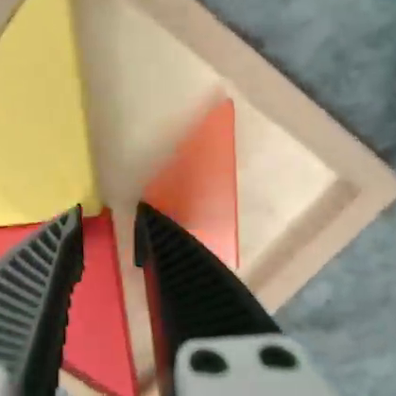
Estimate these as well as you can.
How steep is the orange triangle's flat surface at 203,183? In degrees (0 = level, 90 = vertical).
3 degrees

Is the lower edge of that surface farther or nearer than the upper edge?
farther

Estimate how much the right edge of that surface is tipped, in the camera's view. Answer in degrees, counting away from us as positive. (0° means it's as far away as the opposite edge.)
5

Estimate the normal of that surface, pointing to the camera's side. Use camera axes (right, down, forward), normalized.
[0.07, 0.38, -0.92]

